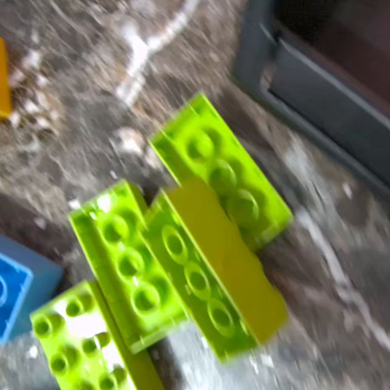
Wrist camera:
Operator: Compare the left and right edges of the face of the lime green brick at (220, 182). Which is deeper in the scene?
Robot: The left edge.
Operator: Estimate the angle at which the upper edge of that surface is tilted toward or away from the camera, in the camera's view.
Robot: Away from the camera by 14 deg.
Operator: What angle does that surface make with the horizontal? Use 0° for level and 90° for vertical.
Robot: 7 deg.
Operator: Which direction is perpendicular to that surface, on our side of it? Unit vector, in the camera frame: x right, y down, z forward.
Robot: (-0.28, -0.20, -0.94)
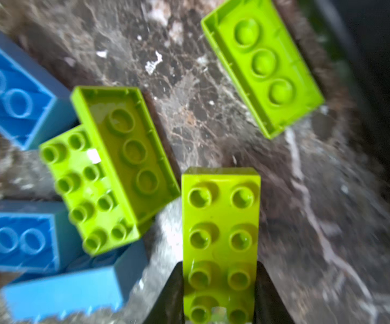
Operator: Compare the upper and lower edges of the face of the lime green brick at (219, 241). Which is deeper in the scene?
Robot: The lower edge.
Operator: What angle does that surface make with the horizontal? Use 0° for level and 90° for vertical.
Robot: 2 deg.
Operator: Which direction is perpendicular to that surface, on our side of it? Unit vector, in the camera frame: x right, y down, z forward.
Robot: (-0.15, 0.10, -0.98)
